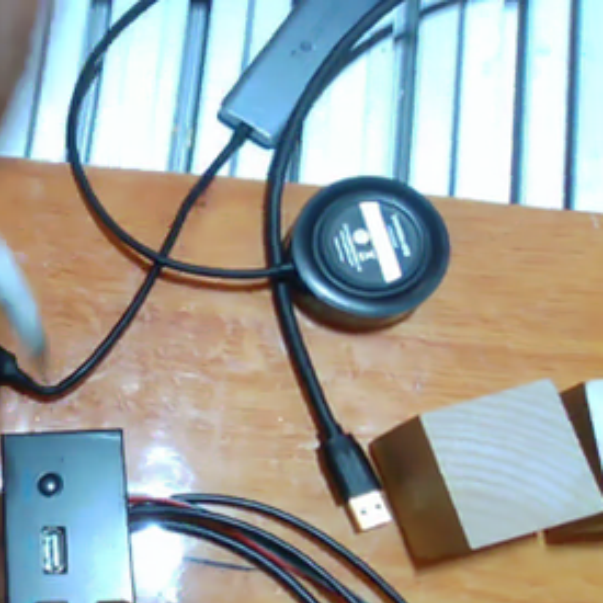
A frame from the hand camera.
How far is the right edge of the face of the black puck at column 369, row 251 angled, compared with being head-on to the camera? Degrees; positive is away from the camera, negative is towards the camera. 9
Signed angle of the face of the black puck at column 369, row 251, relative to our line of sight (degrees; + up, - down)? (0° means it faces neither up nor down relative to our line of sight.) 19
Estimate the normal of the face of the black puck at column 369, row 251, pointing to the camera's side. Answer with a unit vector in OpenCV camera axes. [0.10, -0.29, -0.95]
